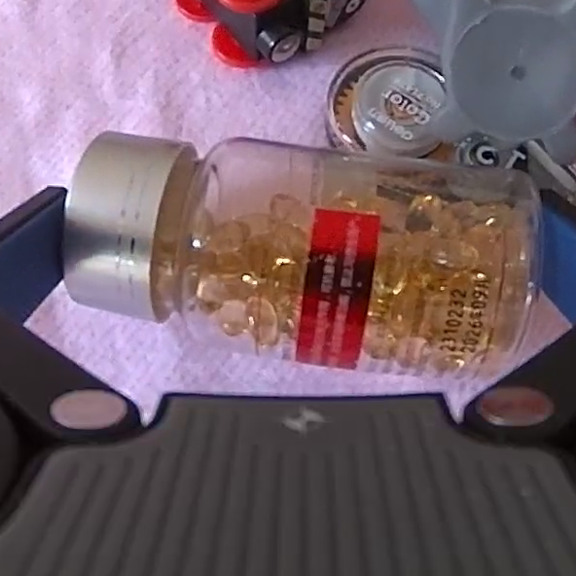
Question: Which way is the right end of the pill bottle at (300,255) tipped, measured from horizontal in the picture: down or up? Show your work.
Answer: Ends: right (537,290); left (65,204)
Result: Down.

